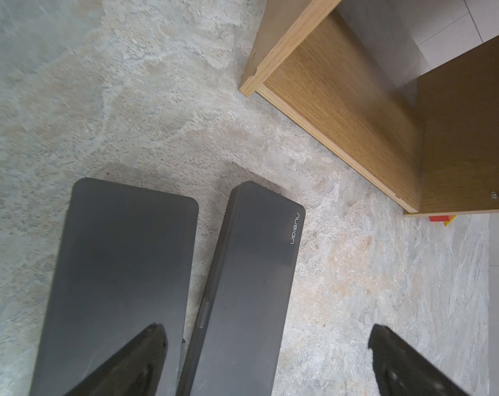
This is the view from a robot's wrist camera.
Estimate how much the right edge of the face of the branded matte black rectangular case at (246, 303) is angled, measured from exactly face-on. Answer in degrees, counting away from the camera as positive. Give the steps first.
Normal (right, down, forward): (0.41, -0.09, -0.91)
Result: 25
